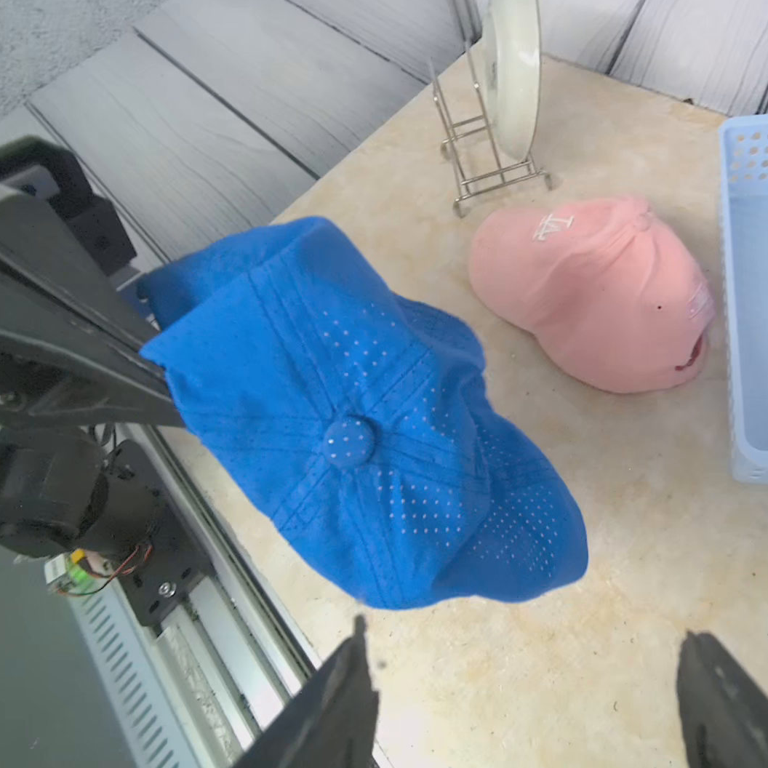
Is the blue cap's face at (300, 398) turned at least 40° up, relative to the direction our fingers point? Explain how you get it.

Normal (right, down, forward): (-0.19, 0.10, -0.98)
Fingers: (0.26, -0.48, 0.84)
Result: no

